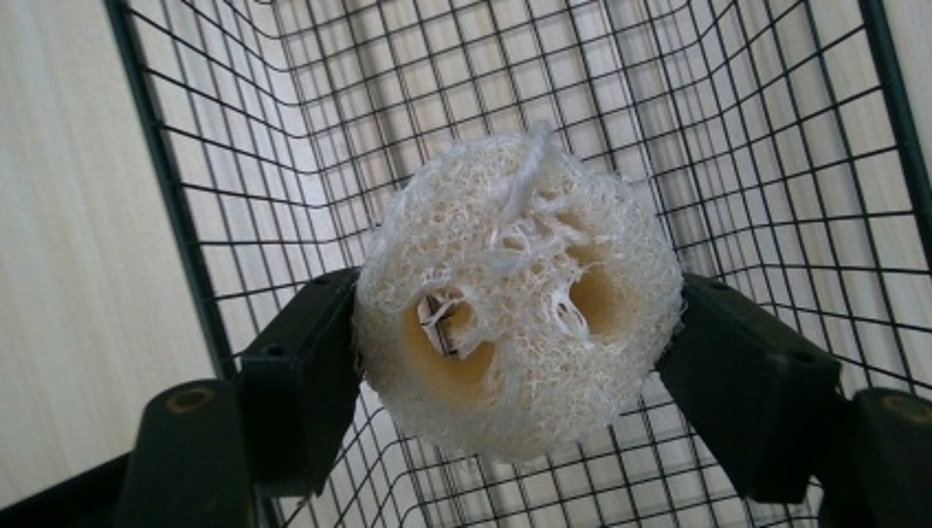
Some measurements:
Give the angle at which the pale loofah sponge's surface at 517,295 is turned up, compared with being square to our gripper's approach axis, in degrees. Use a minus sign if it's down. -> 9
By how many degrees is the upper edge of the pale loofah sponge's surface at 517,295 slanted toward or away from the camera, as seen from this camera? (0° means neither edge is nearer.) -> 13° toward.
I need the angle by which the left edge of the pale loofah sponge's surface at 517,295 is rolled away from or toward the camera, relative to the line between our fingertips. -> 2° toward.
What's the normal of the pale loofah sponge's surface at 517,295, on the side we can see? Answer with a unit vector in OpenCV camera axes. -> x=0.04, y=0.16, z=-0.99
